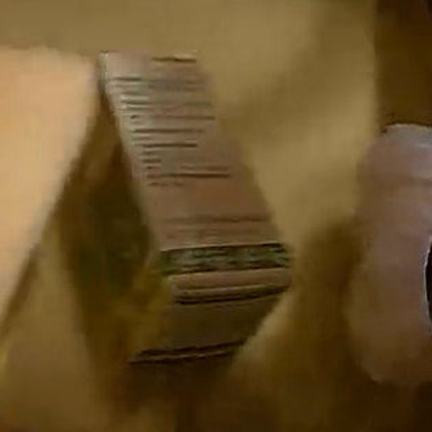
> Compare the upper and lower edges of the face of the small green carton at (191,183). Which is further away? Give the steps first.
Normal (right, down, forward): (0.34, -0.57, -0.74)
Result: Upper.
